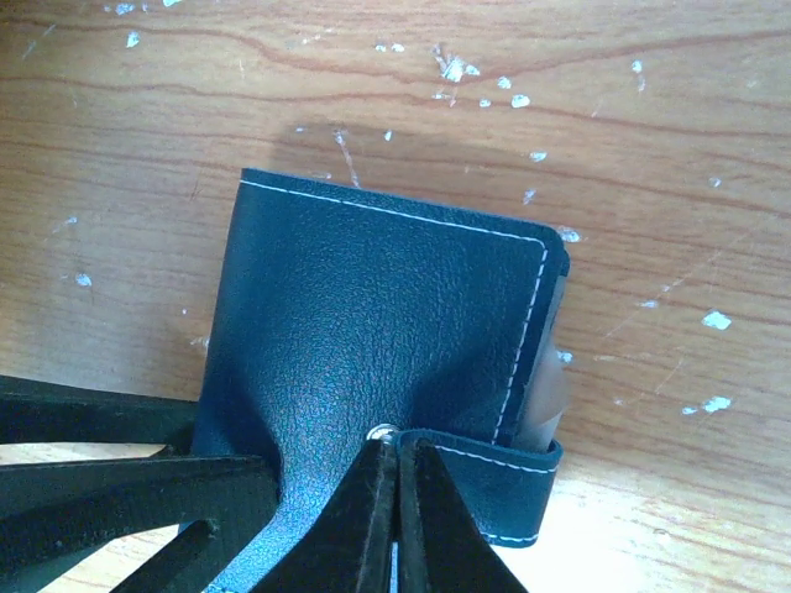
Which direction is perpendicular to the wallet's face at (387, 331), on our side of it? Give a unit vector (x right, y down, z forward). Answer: (-0.26, 0.09, -0.96)
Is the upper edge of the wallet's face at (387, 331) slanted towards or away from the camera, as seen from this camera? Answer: Towards the camera
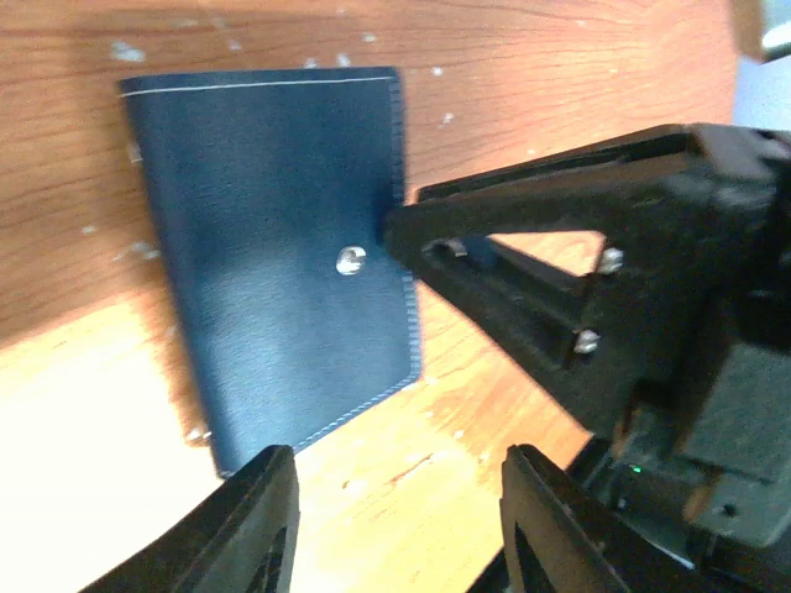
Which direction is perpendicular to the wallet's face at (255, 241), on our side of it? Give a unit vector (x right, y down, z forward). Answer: (0.67, 0.25, -0.70)
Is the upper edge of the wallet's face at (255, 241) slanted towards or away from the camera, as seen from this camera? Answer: Towards the camera
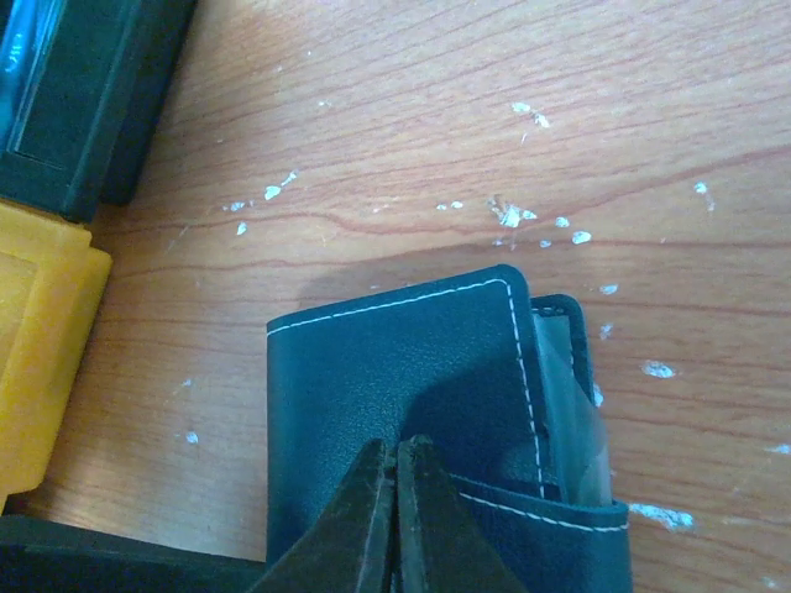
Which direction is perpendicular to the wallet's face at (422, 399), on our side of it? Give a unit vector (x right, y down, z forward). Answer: (-0.48, -0.15, -0.86)
